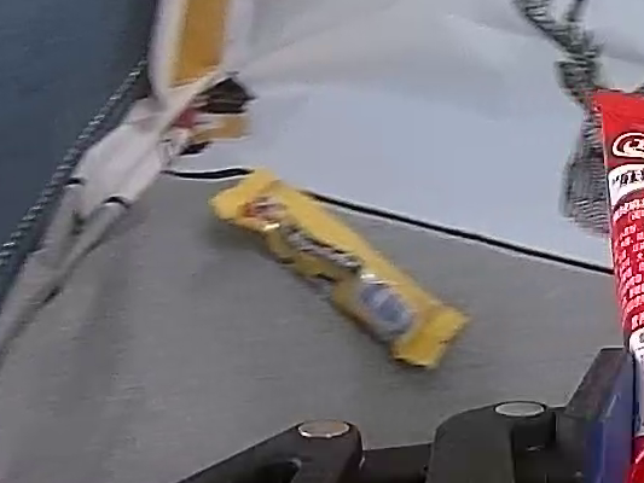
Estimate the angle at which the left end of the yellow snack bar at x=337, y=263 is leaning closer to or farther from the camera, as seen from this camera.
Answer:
14° farther
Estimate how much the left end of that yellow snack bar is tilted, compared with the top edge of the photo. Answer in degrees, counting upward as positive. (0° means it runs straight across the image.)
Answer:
40
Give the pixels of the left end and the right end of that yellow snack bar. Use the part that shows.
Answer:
x=232, y=172 and x=446, y=350
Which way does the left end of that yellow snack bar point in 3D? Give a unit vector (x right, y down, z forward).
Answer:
(-0.75, -0.61, 0.26)
